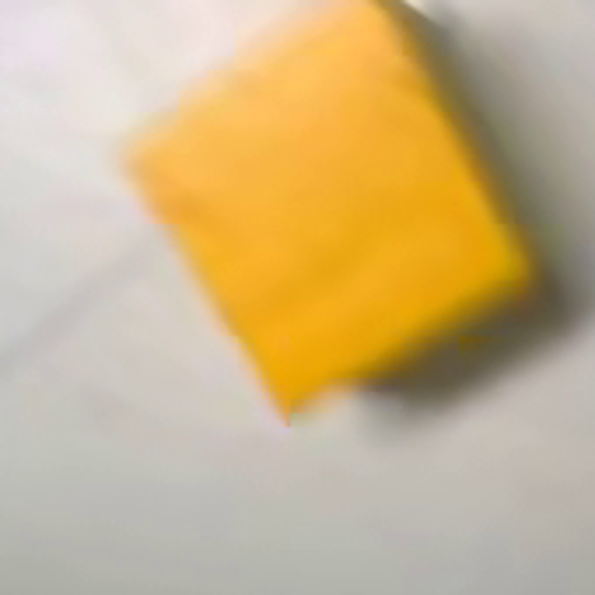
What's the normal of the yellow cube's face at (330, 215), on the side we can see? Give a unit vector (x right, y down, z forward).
(-0.22, 0.04, -0.98)

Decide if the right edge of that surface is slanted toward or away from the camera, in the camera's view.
Toward

